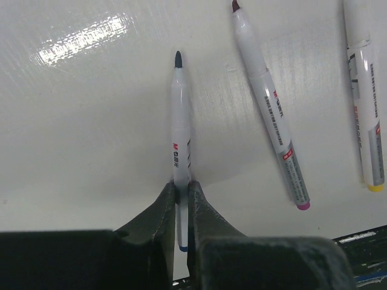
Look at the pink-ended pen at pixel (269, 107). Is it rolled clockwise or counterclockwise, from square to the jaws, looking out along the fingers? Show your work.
Ends: upper (232, 0); lower (304, 210)
Axis, lower to upper (right, down, forward): x=-0.44, y=-0.79, z=-0.43
Fingers: x=0.00, y=-0.73, z=0.68
Result: Counterclockwise.
